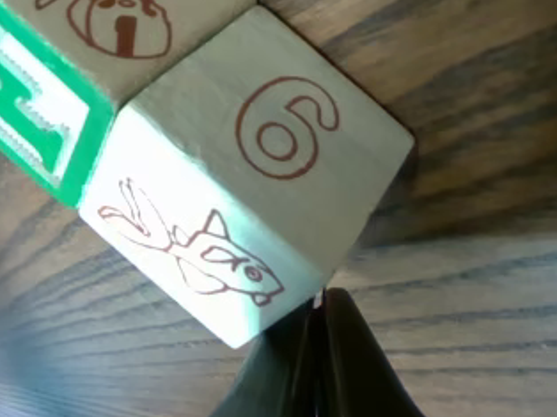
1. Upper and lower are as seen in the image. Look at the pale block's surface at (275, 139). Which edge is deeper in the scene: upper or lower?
The upper edge
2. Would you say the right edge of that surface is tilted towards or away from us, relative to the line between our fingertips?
Away from us
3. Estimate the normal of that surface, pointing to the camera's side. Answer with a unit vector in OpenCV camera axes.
x=0.39, y=-0.32, z=-0.86
